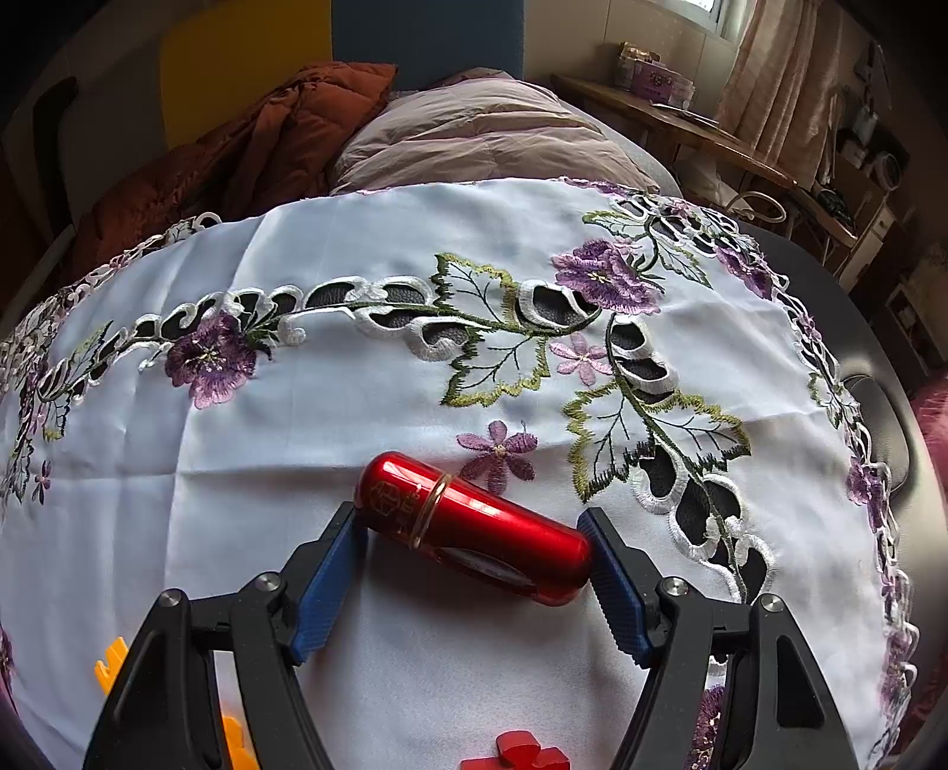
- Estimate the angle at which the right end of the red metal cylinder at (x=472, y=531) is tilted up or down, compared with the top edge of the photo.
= 24 degrees down.
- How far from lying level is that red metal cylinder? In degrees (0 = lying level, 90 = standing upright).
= 4 degrees.
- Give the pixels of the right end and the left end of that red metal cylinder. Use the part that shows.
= (x=588, y=578) and (x=360, y=477)
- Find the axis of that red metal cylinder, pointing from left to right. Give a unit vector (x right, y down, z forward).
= (0.91, 0.40, -0.12)
